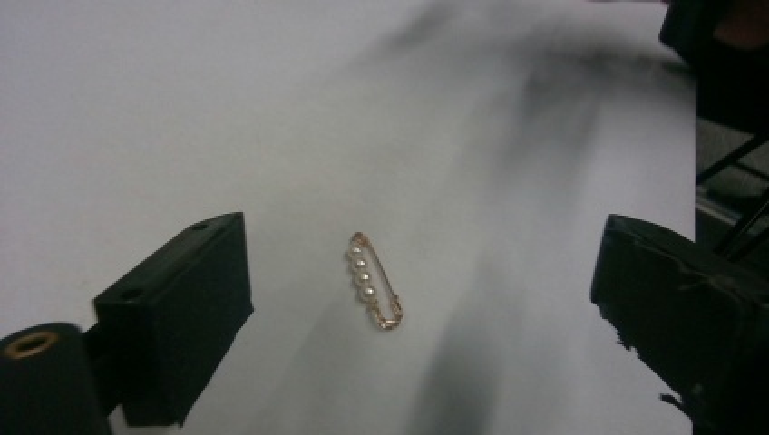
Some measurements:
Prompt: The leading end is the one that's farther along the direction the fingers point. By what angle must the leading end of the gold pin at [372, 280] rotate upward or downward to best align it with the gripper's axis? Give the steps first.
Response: Ends: upper [352, 234]; lower [393, 328]
Axis, lower to upper (right, down, forward): x=-0.39, y=-0.78, z=0.49
Fingers: x=0.00, y=-0.30, z=0.95
Result: Turn it 41 degrees downward

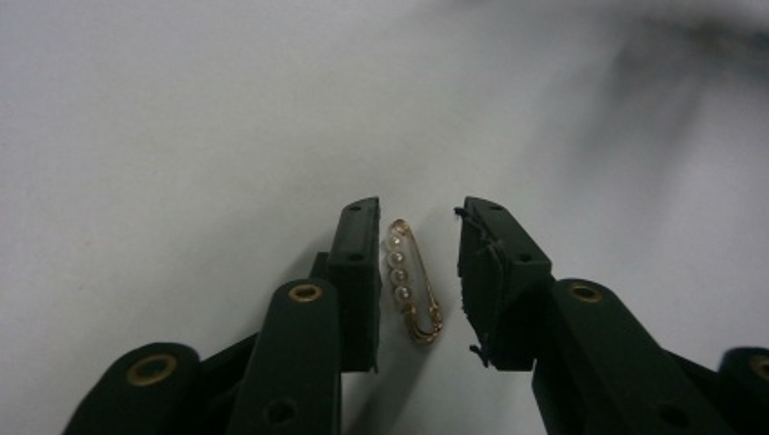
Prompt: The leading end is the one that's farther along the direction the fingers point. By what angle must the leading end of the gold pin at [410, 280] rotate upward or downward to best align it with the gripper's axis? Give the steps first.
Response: Ends: upper [393, 220]; lower [428, 344]
Axis, lower to upper (right, down, forward): x=-0.24, y=-0.87, z=0.43
Fingers: x=0.00, y=-0.30, z=0.95
Result: Turn it 46 degrees downward

